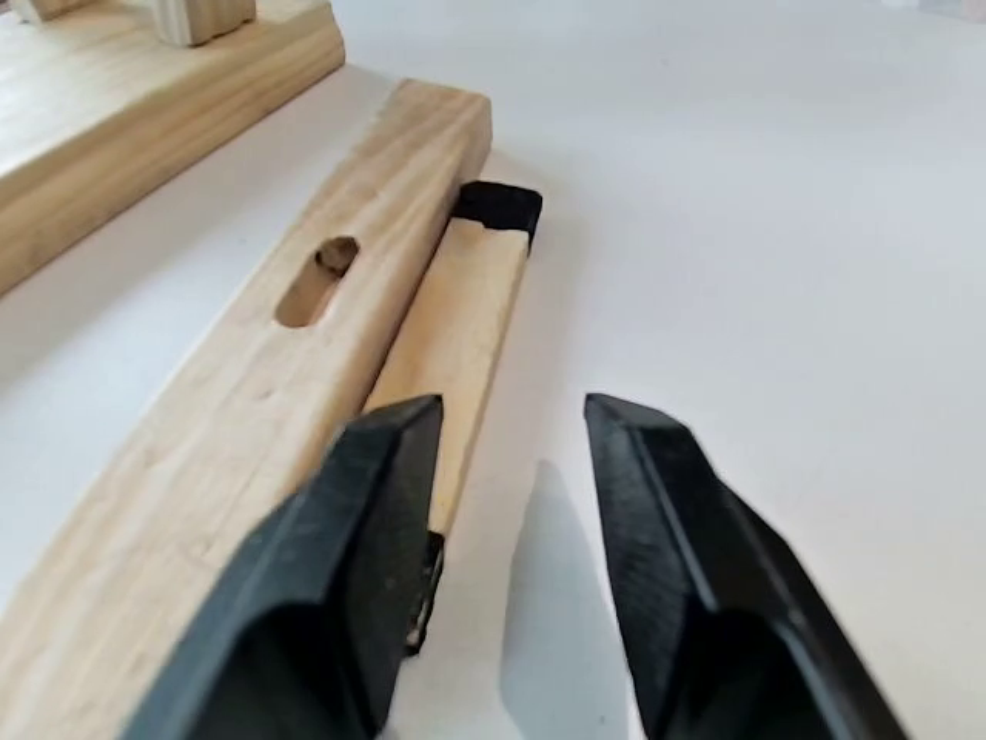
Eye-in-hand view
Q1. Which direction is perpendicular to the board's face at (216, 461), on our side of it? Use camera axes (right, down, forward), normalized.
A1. [0.00, -0.58, -0.81]

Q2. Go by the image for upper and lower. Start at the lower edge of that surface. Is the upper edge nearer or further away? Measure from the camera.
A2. further away

